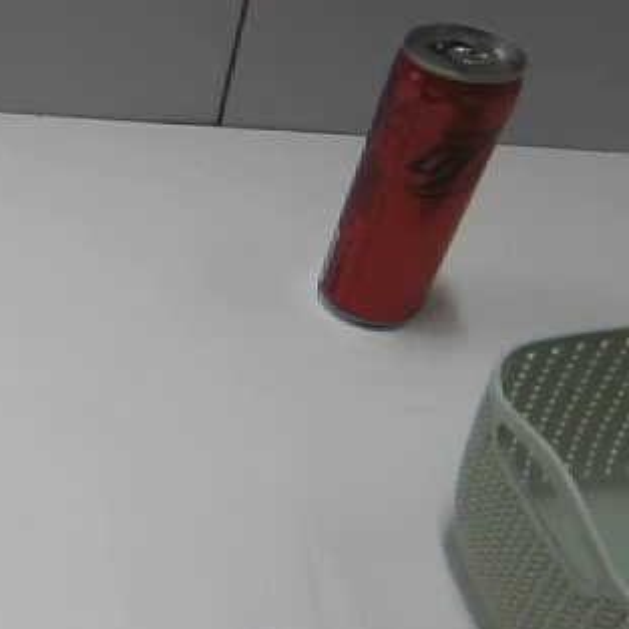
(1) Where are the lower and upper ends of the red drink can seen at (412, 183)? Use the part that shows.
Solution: (359, 323) and (470, 28)
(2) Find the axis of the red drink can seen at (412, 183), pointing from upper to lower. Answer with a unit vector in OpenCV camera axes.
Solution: x=-0.21, y=0.74, z=0.64
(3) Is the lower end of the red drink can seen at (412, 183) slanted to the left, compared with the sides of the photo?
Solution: Yes.
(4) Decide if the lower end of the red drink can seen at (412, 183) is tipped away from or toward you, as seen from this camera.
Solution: Away.
